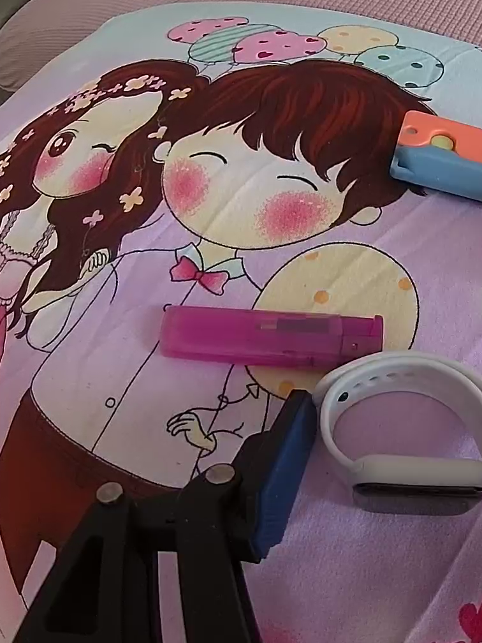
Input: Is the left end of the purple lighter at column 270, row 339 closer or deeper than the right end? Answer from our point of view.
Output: deeper
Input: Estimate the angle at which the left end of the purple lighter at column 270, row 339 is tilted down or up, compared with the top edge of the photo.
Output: 4 deg up
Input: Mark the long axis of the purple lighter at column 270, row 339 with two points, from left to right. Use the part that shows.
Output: column 160, row 330 and column 382, row 345
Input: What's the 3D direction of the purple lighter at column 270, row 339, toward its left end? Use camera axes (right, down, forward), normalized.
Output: [-0.95, -0.05, 0.30]
